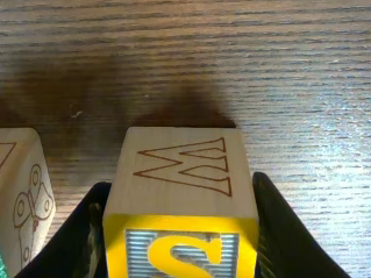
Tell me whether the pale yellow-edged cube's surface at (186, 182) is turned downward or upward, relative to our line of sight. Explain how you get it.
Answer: Normal (right, down, forward): x=0.02, y=-0.81, z=-0.59
Result: Upward.
